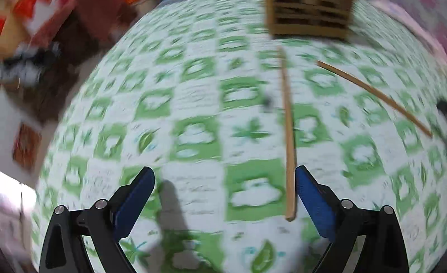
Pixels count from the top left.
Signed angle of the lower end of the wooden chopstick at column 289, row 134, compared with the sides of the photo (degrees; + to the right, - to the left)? 3
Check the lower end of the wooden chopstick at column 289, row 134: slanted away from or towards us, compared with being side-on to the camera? towards us
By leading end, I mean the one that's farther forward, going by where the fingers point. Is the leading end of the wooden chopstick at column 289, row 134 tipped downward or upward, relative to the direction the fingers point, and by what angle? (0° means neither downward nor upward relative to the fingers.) upward by 39 degrees
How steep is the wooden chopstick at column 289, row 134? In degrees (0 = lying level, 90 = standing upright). 0 degrees
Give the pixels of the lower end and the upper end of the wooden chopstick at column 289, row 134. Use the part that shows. column 288, row 221 and column 279, row 47
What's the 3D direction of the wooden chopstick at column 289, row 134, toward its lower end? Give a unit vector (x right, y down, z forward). [-0.16, 0.85, -0.49]
